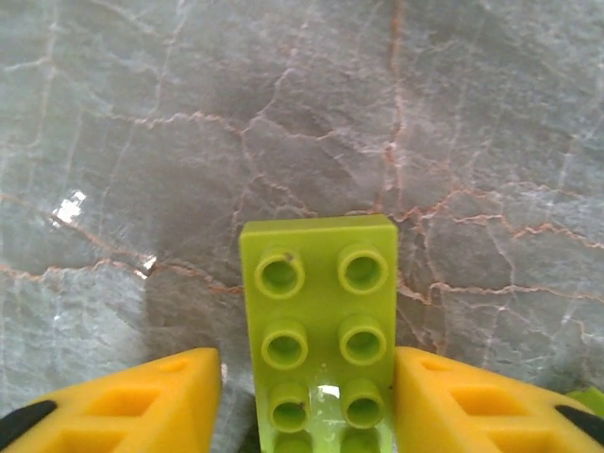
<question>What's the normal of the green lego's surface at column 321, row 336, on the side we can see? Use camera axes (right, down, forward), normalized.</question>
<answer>x=0.03, y=0.26, z=-0.96</answer>
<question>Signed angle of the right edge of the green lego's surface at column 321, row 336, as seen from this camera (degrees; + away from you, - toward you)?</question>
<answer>5</answer>
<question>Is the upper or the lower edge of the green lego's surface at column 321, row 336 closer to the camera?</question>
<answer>Upper.</answer>
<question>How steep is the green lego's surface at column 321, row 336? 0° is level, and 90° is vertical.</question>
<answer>1°.</answer>
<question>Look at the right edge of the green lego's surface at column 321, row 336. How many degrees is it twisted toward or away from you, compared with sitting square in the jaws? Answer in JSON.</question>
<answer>{"direction": "away", "degrees": 2}</answer>
